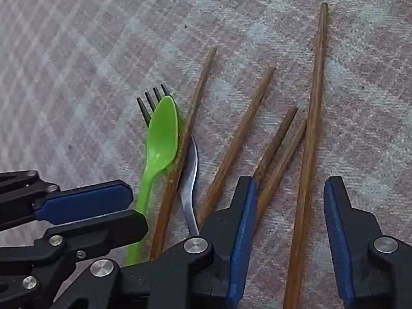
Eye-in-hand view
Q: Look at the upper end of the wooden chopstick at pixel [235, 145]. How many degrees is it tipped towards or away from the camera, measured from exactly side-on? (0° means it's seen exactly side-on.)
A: 4 degrees towards the camera
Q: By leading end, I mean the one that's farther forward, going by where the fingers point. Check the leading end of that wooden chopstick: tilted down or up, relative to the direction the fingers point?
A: Up
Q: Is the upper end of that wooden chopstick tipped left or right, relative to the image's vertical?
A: Right
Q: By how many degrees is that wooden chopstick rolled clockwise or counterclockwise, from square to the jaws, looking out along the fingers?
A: 27 degrees clockwise
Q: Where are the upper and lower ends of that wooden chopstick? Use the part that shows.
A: [273, 66] and [199, 224]
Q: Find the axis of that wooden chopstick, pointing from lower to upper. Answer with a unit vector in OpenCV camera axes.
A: [0.42, -0.90, -0.14]
